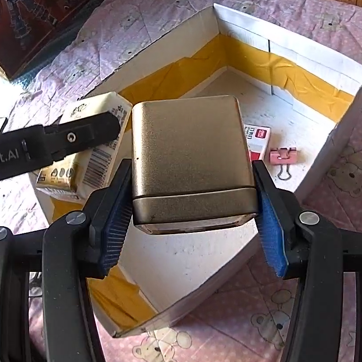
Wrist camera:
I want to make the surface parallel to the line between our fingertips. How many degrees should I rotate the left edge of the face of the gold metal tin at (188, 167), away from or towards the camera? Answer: turn it towards the camera by 1 deg
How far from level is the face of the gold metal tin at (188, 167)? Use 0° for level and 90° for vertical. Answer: 15 deg
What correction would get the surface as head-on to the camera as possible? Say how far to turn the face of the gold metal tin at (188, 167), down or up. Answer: turn it down by 20 deg
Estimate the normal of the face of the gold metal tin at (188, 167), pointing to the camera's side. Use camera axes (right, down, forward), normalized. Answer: x=-0.05, y=-0.29, z=-0.96
